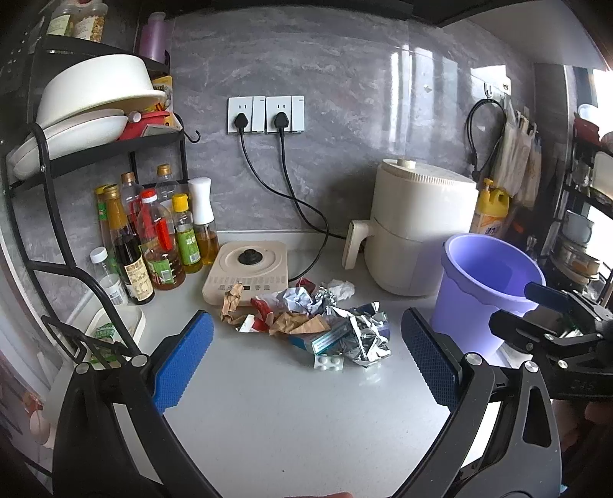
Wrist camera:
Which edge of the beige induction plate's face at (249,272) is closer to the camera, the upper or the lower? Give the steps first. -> Normal (right, down, forward): x=0.03, y=-0.87, z=-0.50
Result: the lower edge
